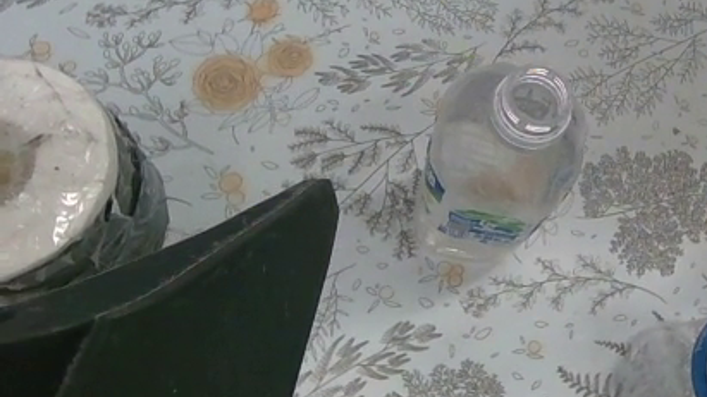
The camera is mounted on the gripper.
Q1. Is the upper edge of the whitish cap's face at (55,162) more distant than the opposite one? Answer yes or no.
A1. yes

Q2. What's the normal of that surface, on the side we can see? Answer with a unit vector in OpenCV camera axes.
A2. [0.02, -0.25, -0.97]

